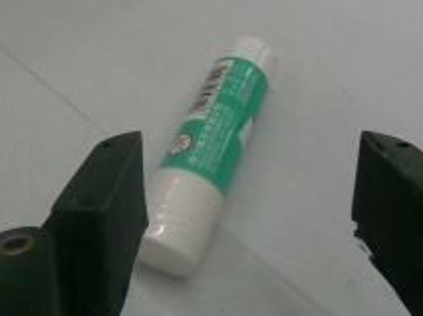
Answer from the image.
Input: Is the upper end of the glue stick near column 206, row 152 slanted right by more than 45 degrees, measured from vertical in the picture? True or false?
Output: false
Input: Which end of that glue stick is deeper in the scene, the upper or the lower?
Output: the upper end
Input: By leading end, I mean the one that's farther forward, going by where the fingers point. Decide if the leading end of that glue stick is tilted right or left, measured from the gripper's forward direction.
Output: right
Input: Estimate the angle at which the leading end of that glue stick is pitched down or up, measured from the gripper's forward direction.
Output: 37 degrees up
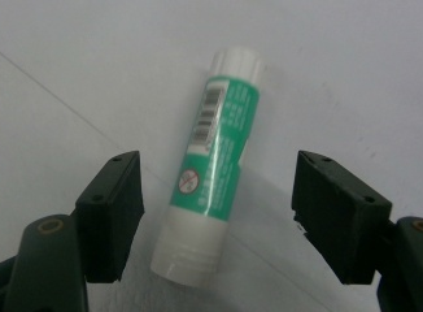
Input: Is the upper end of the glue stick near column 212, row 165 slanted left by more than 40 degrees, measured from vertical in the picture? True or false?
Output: false
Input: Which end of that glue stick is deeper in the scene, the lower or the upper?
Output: the upper end
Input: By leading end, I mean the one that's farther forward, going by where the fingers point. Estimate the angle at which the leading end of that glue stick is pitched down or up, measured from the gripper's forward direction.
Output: 62 degrees up
